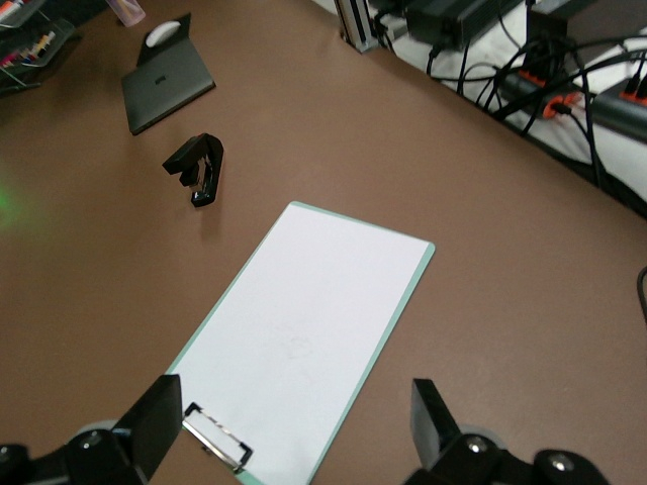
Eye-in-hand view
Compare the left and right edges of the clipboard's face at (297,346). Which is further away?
the left edge
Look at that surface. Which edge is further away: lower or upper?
the upper edge
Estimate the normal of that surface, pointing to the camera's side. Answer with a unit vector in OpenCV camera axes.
[-0.33, -0.56, -0.76]
